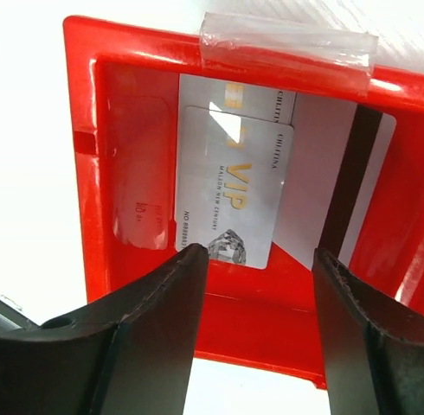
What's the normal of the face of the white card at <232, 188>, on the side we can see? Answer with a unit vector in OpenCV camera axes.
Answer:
[-0.18, 0.43, -0.89]
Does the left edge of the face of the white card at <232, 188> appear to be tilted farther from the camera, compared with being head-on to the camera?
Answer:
yep
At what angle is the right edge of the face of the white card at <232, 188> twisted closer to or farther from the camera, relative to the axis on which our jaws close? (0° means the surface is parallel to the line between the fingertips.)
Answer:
closer to the camera by 2°
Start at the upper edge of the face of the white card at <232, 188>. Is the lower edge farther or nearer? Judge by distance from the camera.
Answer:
farther
